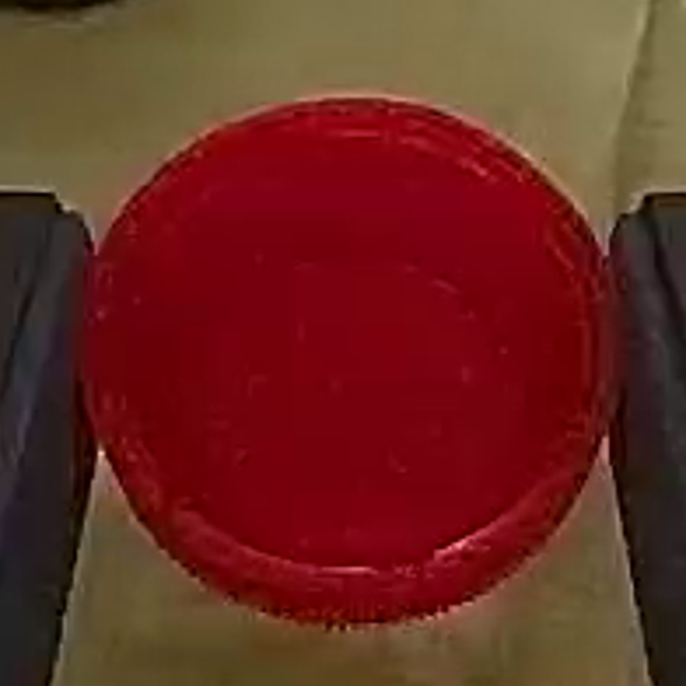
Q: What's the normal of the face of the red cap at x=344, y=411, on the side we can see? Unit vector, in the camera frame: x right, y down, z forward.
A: x=-0.12, y=-0.32, z=-0.94
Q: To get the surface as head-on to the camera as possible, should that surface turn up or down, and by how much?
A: turn it down by 17 degrees
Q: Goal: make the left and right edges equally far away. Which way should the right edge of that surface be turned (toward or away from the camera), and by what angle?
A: turn it away from the camera by 7 degrees
